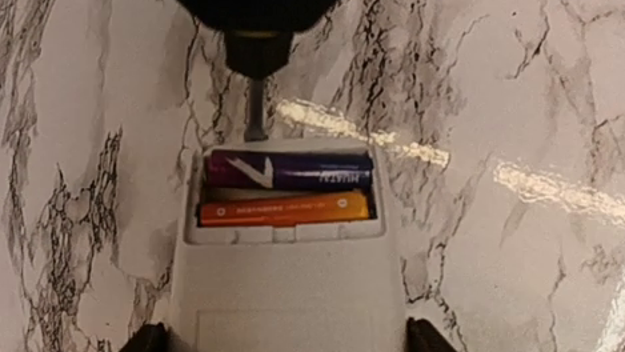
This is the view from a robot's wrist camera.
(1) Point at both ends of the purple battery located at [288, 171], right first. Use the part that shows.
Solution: [372, 173] and [205, 168]
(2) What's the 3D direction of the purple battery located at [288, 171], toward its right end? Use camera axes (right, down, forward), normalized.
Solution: x=1.00, y=0.03, z=0.04
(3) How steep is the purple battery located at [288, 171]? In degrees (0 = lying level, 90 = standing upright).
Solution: 22°.
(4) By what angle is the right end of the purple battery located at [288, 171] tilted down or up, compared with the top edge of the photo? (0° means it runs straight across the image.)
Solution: Down by 2°.
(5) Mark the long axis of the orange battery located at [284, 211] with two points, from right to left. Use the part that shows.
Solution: [368, 205] and [200, 215]
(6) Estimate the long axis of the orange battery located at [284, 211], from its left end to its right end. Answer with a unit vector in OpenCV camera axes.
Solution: x=1.00, y=-0.07, z=-0.01
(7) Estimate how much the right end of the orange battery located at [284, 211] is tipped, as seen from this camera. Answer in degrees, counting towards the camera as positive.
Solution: 5
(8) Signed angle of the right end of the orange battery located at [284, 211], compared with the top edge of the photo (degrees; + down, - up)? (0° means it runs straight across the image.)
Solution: -3
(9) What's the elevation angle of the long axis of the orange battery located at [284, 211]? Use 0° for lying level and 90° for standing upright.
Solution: 19°.
